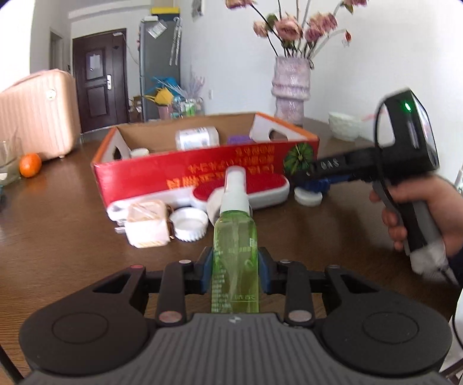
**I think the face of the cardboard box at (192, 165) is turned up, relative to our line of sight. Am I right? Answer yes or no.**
no

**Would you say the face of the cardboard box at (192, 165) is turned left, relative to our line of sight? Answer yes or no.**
no

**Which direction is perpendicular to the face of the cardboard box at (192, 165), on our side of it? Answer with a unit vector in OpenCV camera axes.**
(0.37, 0.46, -0.81)

